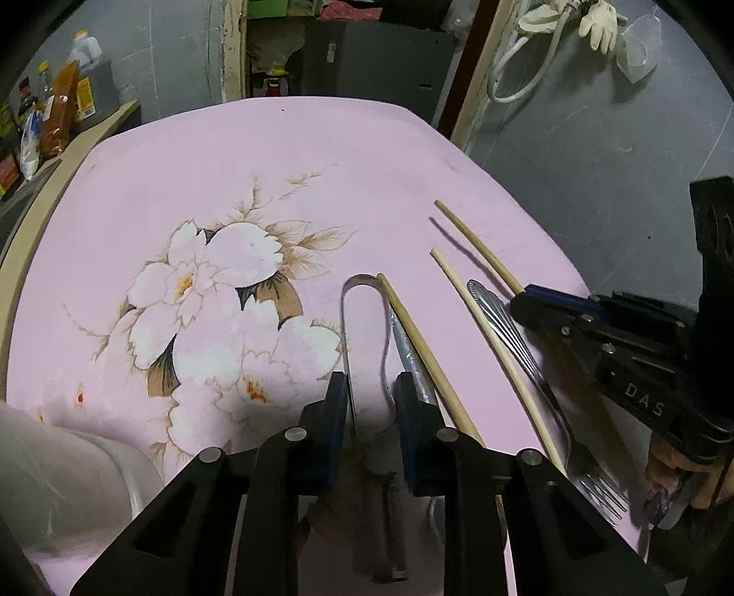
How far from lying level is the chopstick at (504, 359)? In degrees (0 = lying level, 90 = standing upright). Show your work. Ends: upper (433, 248); lower (562, 475)
Axis, lower to upper (right, down, forward): [-0.41, -0.80, 0.45]
Up: [0.17, -0.52, -0.83]
Result: 1 degree
